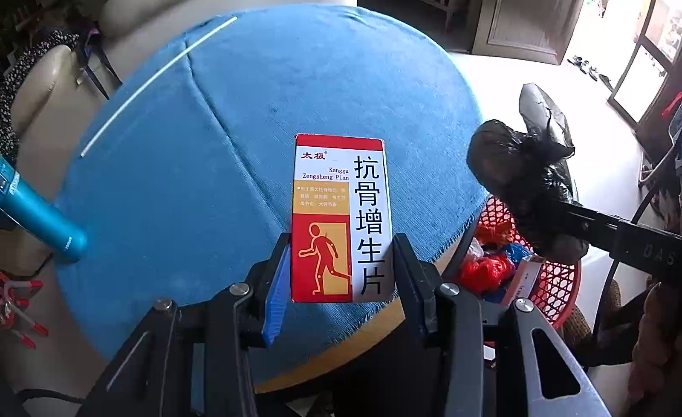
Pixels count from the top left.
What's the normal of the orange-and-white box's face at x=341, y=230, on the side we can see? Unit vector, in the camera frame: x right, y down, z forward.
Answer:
(0.12, -0.29, -0.95)
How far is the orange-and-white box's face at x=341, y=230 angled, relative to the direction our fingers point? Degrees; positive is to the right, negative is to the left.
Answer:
8
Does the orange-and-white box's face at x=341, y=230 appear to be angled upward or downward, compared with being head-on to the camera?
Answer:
up
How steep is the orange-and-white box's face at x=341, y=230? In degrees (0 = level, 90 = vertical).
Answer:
14°
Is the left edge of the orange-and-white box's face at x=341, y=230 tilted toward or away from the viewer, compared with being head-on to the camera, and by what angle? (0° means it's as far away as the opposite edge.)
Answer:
toward by 7°
